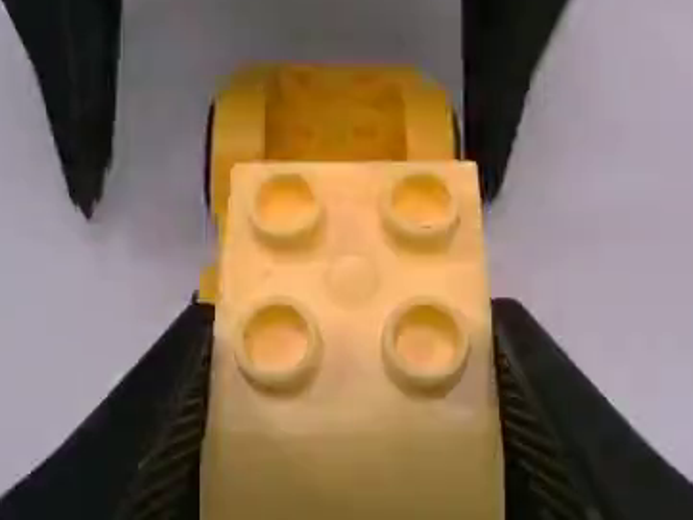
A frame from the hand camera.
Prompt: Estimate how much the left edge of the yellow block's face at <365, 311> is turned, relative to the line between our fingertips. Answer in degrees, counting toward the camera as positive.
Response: 0

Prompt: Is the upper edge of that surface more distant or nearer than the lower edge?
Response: More distant

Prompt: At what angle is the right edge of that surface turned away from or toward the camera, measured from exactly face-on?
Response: 0°

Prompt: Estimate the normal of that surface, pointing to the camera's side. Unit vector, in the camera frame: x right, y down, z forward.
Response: [-0.03, -0.33, -0.94]

